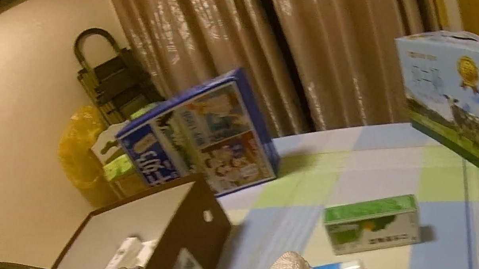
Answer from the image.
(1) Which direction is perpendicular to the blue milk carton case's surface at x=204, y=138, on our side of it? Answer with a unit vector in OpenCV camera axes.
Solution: (-0.15, 0.41, -0.90)
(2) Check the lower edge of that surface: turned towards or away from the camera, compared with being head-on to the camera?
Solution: away from the camera
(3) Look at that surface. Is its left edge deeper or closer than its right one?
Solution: deeper
